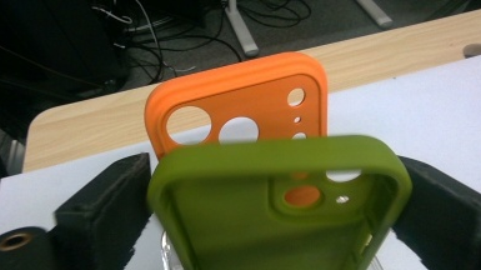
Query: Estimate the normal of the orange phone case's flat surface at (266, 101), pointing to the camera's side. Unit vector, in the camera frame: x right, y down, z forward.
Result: x=0.22, y=0.52, z=-0.83
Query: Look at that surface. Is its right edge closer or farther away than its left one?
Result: Farther away.
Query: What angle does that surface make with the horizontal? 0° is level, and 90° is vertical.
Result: 68 degrees.
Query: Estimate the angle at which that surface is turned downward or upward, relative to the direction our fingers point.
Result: Down by 18 degrees.
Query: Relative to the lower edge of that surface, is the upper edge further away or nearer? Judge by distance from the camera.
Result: Nearer.
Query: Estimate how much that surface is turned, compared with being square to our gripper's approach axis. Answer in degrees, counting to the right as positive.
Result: 14
